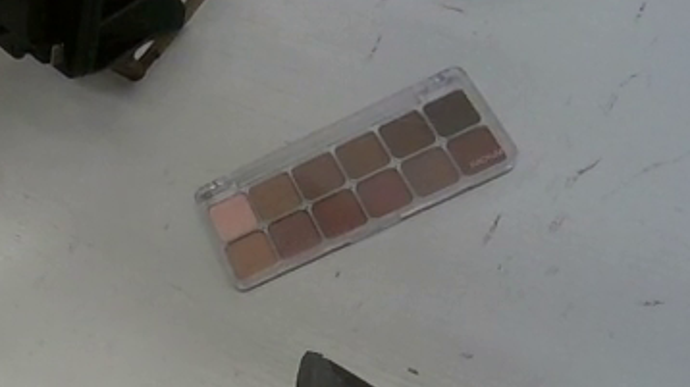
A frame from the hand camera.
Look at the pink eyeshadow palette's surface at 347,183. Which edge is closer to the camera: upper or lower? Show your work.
Normal (right, down, forward): (-0.06, -0.42, -0.91)
Result: Lower.

